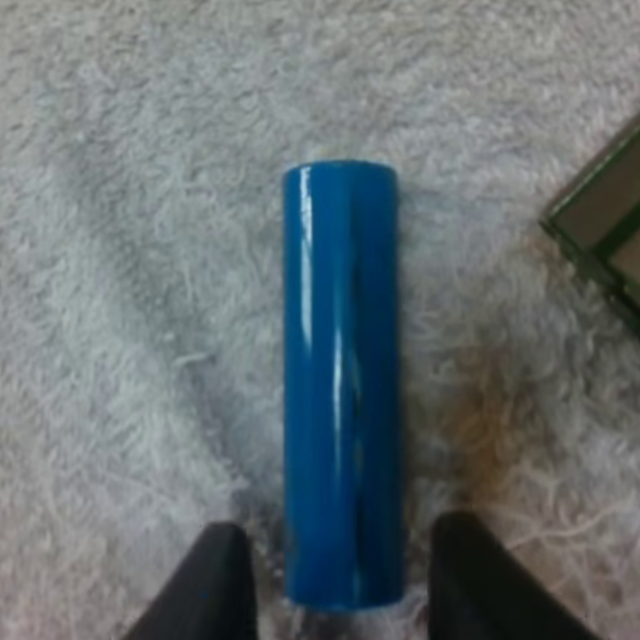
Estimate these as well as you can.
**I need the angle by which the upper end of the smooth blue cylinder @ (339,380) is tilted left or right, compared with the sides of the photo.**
Left by 2°

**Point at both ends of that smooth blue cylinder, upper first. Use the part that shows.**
(333,161) and (346,609)

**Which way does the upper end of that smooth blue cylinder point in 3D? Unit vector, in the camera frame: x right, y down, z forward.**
(-0.03, -1.00, 0.09)

